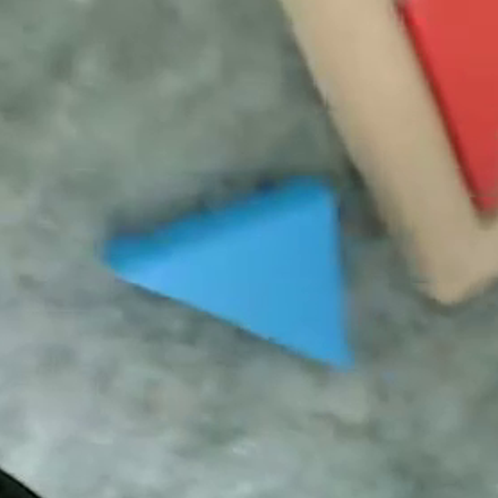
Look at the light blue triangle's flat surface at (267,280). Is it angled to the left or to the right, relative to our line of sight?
Right.
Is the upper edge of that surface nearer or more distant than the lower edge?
Nearer.
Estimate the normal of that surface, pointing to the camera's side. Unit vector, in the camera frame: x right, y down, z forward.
x=0.47, y=0.42, z=-0.77
